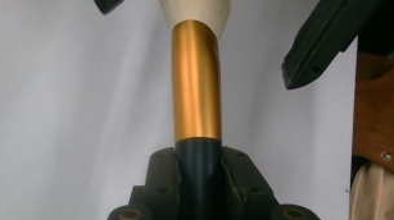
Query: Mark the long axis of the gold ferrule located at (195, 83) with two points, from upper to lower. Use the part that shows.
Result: (192, 20) and (198, 141)
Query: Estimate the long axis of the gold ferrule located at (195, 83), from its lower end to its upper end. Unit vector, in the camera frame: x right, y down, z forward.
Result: x=-0.05, y=-0.94, z=0.34
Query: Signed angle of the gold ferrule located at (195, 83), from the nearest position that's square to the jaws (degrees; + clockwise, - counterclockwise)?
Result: -2
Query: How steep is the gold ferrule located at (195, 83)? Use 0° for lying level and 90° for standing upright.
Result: 6 degrees.
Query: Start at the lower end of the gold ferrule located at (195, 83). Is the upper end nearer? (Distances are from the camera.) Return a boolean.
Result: False
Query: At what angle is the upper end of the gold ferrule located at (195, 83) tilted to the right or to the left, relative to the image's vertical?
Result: 3 degrees left.
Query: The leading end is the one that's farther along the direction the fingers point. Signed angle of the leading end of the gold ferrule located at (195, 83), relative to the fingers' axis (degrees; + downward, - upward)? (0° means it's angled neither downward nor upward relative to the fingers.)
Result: -62
